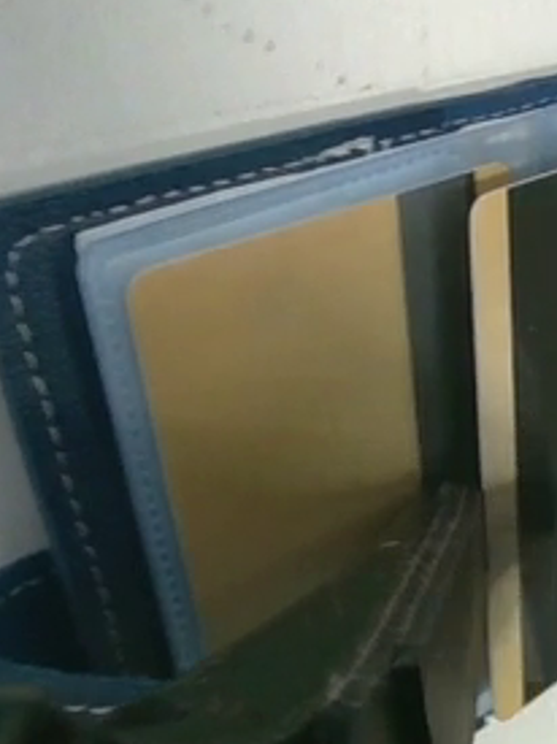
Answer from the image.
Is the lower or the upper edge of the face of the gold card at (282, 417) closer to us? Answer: upper
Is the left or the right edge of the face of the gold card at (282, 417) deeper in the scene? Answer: right
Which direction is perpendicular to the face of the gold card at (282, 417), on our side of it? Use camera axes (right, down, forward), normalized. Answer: [0.48, 0.28, -0.83]
